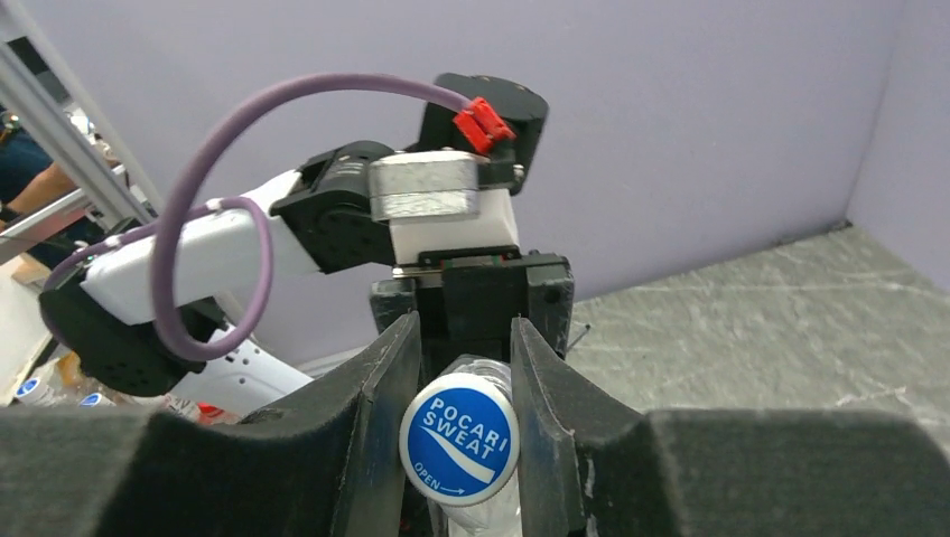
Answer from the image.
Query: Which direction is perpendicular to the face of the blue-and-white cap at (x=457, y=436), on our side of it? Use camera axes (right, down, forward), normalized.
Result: [-0.13, -0.18, -0.97]
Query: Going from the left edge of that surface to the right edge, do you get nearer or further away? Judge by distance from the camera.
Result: nearer
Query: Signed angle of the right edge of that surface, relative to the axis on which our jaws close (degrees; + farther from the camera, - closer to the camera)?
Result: -6
